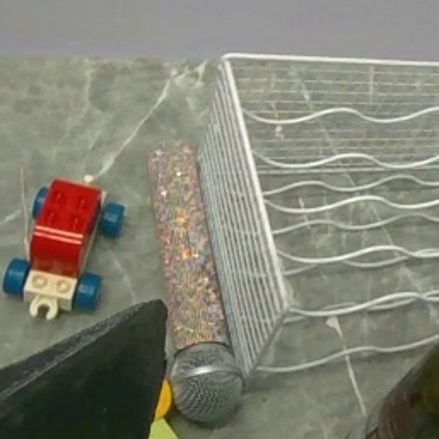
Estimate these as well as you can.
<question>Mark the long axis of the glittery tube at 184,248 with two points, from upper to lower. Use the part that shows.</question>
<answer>166,146 and 202,350</answer>
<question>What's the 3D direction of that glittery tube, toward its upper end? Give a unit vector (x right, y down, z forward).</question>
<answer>(-0.16, -0.81, 0.56)</answer>
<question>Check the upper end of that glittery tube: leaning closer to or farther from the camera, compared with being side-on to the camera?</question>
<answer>farther</answer>
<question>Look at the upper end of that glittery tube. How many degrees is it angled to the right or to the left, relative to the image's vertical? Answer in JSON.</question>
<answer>{"direction": "left", "degrees": 10}</answer>
